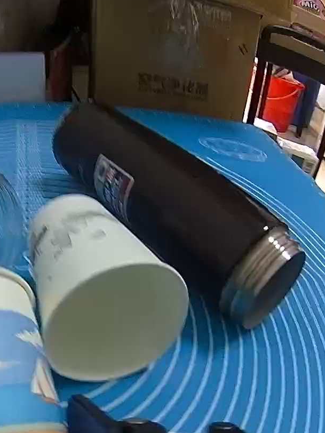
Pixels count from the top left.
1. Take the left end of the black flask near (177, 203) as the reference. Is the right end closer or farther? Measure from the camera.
closer
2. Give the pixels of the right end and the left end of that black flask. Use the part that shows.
(278, 304) and (64, 115)
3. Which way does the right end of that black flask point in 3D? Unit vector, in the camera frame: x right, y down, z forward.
[0.63, 0.57, -0.53]
